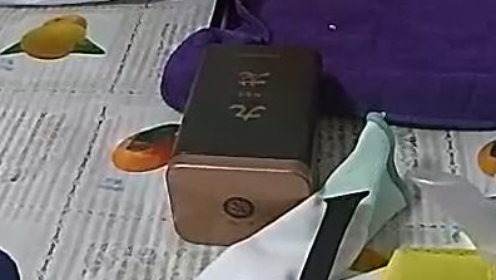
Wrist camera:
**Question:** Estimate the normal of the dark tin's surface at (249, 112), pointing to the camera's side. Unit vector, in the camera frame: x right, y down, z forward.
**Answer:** [-0.06, -0.75, -0.66]

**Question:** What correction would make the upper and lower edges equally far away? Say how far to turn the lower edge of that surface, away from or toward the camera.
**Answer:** Turn it 51 deg away from the camera.

